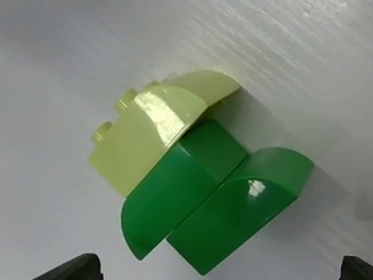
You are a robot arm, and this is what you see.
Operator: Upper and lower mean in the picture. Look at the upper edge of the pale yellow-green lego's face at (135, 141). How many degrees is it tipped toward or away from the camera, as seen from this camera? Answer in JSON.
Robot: {"direction": "toward", "degrees": 19}
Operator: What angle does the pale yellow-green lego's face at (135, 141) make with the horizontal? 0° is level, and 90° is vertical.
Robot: 1°
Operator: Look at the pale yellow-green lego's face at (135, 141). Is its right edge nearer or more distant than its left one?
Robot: Nearer
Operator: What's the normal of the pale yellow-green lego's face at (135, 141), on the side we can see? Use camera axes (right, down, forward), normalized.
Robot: [-0.40, 0.28, -0.87]
